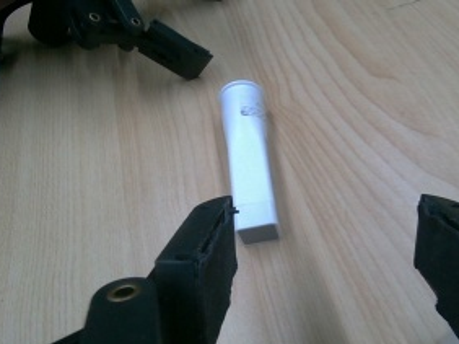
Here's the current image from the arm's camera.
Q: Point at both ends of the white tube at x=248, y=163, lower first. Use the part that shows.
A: x=258, y=242 and x=238, y=80
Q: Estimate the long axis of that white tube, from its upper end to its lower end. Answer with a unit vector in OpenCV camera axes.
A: (0.07, 0.82, -0.57)
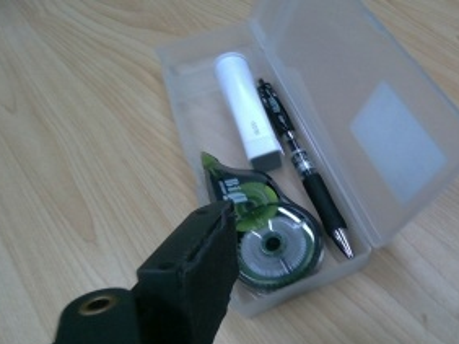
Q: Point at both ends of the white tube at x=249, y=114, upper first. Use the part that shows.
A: x=225, y=53 and x=271, y=170
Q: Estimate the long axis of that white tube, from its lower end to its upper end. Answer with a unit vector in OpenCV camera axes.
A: (-0.23, -0.77, 0.60)
